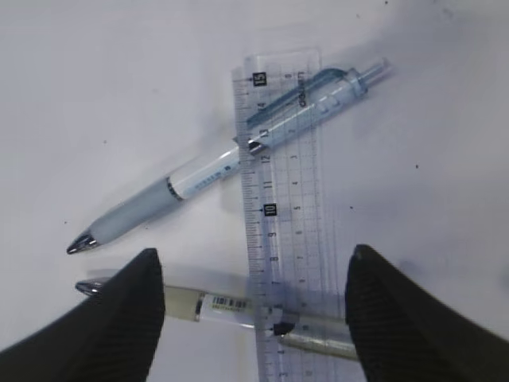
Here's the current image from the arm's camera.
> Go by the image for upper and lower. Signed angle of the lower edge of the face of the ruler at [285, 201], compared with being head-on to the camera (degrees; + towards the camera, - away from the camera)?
-13
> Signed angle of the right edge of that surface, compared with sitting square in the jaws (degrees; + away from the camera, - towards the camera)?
-6
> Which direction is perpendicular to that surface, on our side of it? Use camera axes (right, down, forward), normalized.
(-0.08, 0.20, -0.98)
